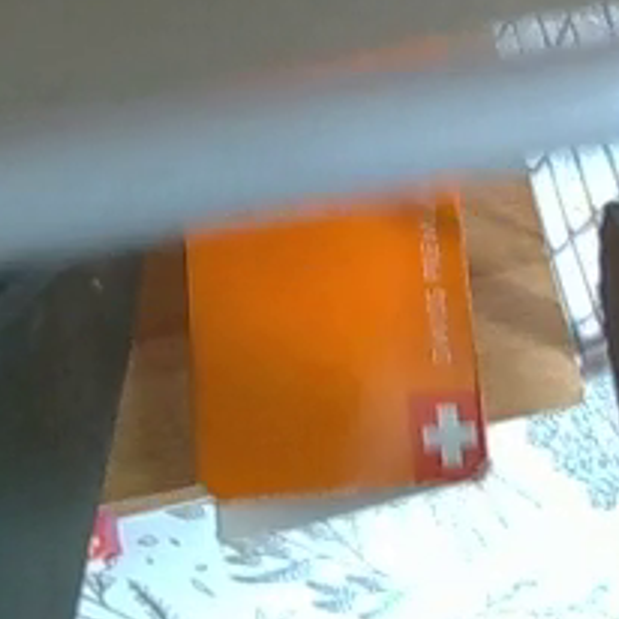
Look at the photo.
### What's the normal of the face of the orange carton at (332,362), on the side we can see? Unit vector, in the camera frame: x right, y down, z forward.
x=0.05, y=-0.19, z=-0.98

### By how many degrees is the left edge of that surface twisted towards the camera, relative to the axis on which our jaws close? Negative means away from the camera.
6

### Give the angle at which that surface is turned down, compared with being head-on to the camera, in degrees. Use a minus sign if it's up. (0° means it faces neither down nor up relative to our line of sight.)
-9

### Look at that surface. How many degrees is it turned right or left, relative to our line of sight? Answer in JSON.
{"direction": "right", "degrees": 4}

